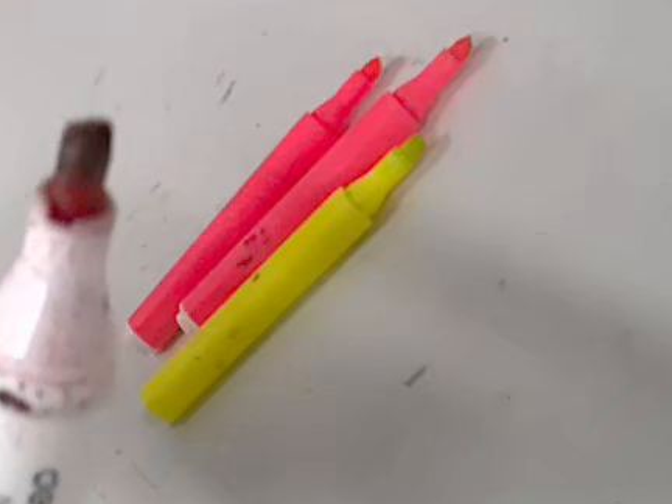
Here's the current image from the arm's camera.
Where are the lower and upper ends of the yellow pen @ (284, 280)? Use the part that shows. (152, 415) and (424, 138)
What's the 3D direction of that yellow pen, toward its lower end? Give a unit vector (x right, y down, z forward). x=-0.71, y=0.69, z=0.14
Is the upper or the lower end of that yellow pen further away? the lower end
